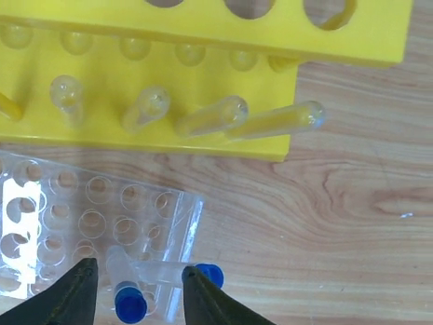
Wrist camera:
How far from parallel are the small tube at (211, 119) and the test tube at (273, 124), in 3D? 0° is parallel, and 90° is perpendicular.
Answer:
1 deg
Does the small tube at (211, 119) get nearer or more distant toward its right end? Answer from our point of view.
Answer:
nearer
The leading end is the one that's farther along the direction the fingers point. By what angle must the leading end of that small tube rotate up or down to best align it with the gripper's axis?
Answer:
turn it 41 deg up
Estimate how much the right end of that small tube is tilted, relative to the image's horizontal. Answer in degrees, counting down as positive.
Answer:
-19
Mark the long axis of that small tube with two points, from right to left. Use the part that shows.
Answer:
(247, 107) and (176, 131)
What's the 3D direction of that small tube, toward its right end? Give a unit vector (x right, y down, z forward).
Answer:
[0.40, -0.01, -0.92]
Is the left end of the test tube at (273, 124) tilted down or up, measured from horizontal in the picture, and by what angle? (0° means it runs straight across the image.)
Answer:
12 deg down
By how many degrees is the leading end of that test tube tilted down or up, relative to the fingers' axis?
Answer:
42 deg down
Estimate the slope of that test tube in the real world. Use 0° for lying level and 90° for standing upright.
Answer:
85 deg
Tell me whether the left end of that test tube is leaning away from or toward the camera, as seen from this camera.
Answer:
away
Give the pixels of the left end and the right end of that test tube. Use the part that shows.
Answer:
(226, 134) and (324, 113)
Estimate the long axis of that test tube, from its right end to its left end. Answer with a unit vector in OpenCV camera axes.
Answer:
[-0.42, 0.02, 0.91]
